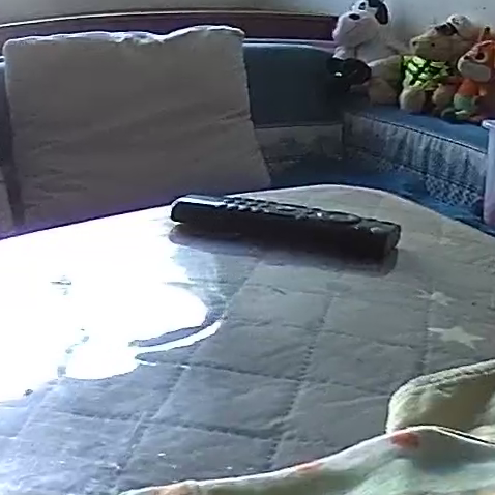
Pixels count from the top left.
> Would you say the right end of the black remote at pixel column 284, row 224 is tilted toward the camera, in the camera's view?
yes
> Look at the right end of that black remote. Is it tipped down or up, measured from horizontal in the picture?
down
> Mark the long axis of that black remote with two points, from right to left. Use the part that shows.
column 397, row 244 and column 171, row 210
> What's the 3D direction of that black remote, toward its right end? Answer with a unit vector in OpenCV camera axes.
[0.91, 0.16, -0.38]
